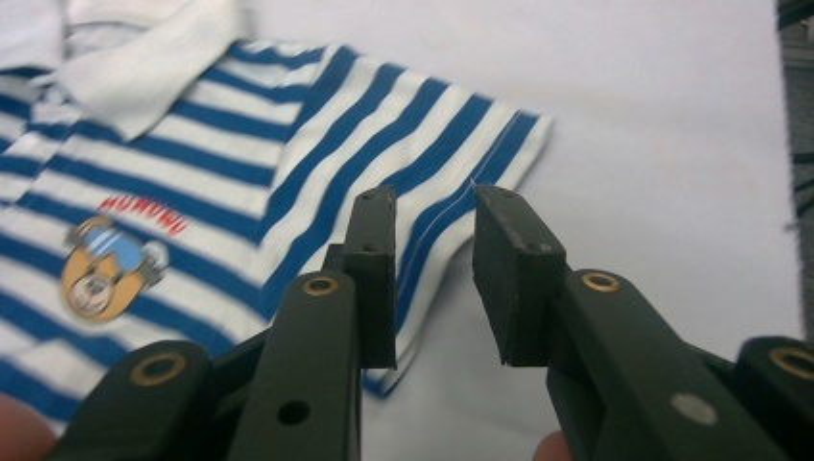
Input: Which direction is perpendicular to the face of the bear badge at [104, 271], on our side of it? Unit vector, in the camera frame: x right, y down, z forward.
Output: (-0.12, -0.44, -0.89)
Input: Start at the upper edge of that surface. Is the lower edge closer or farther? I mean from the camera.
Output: Closer
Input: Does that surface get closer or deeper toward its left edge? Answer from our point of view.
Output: Deeper
